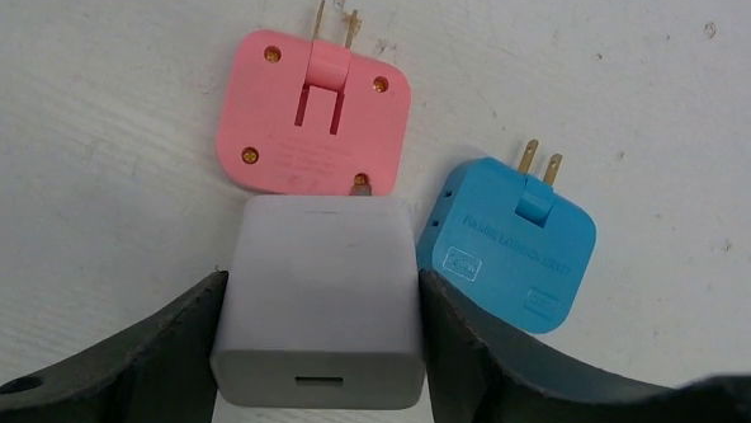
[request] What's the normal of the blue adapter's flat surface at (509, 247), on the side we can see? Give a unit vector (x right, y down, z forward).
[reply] x=0.28, y=-0.01, z=-0.96
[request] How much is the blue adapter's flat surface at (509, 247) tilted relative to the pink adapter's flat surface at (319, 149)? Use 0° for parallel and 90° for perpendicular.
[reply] 1°
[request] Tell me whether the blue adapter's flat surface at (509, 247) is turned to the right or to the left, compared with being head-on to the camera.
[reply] right
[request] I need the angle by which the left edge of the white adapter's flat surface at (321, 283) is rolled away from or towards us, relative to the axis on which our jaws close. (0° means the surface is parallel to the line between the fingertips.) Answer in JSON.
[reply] {"direction": "none", "degrees": 0}
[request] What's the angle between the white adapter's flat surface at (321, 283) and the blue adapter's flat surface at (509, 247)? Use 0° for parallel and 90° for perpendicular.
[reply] 41°
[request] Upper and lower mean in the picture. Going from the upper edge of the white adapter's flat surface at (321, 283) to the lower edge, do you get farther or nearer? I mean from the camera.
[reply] nearer
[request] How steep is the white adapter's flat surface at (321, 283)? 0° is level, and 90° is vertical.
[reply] 41°
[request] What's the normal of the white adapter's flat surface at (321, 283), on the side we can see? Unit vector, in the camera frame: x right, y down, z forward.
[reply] x=0.05, y=-0.64, z=-0.76
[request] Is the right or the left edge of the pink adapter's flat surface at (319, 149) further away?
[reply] right
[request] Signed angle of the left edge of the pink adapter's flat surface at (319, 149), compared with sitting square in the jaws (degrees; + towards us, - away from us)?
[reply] 13
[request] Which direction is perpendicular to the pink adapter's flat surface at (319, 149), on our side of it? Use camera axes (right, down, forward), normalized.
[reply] x=0.28, y=0.00, z=-0.96
